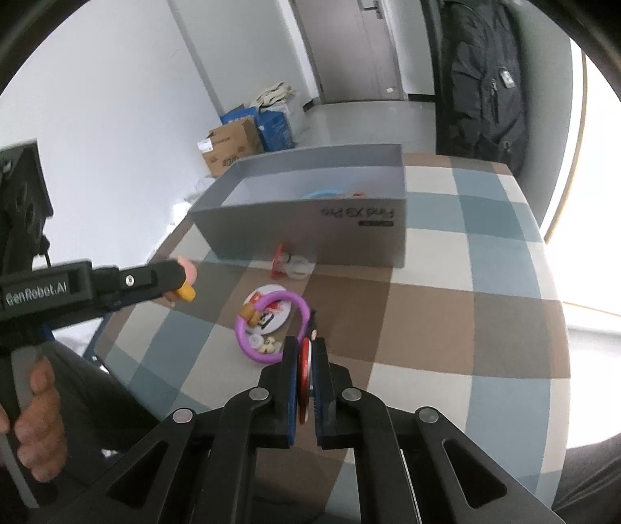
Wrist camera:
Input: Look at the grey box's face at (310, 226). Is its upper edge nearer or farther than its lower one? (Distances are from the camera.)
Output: nearer
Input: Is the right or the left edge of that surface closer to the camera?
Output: the right edge
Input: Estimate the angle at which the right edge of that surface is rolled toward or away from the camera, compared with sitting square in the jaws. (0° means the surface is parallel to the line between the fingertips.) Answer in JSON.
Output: {"direction": "toward", "degrees": 16}
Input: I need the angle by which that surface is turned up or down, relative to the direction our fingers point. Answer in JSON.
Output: {"direction": "down", "degrees": 40}
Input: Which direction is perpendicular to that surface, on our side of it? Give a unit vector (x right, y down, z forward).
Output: (-0.27, 0.74, -0.62)
